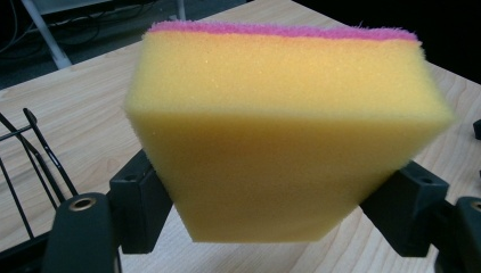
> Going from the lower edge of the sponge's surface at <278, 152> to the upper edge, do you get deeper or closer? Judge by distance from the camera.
Closer
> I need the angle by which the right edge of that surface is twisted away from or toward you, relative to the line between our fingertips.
0°
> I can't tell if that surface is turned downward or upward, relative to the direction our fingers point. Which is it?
Downward
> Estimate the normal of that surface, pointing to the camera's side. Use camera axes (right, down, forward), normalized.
[0.00, 0.81, -0.59]
